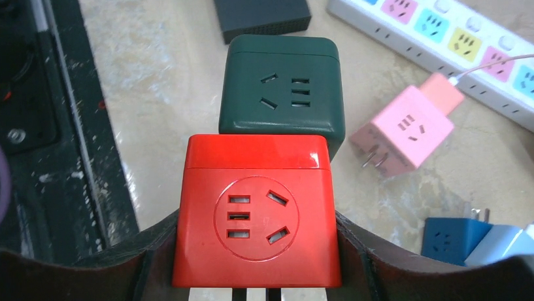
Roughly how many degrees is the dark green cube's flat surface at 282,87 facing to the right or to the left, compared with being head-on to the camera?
6 degrees to the right

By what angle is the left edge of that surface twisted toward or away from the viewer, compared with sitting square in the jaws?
1 degree toward the viewer

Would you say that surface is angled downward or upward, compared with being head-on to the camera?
Upward

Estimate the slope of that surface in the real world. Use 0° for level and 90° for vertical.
9 degrees

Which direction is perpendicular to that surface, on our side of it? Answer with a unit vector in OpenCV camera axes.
x=0.04, y=-0.37, z=-0.93

